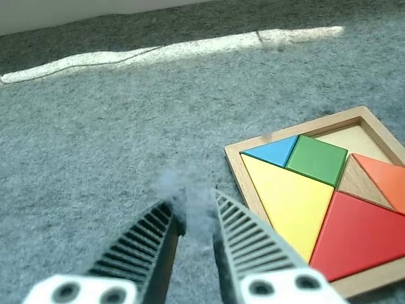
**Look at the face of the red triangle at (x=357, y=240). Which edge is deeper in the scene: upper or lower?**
Upper

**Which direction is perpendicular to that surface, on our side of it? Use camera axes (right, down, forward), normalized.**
[-0.11, -0.60, -0.79]

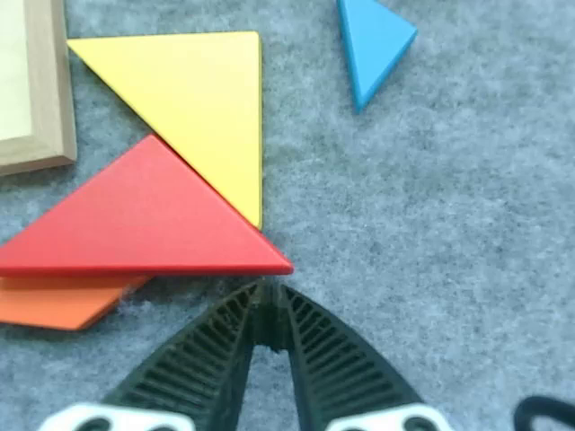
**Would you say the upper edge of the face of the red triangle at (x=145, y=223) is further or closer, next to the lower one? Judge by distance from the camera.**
Further

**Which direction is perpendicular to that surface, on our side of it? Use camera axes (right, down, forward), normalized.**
[-0.06, -0.32, -0.94]

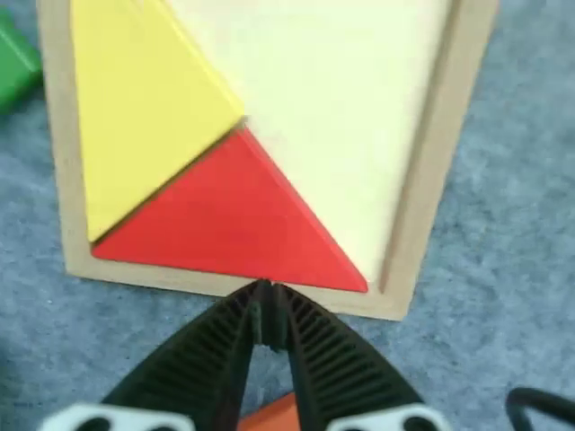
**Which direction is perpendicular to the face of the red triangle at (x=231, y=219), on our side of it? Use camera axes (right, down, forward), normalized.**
[-0.06, 0.37, -0.93]

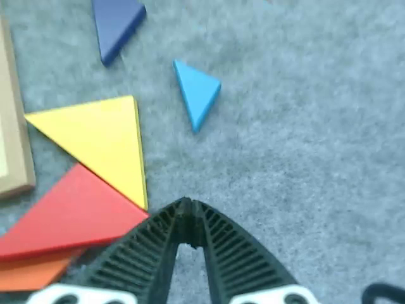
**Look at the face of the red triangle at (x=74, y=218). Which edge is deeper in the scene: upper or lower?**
Upper

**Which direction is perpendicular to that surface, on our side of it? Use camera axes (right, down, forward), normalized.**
[-0.09, -0.43, -0.90]

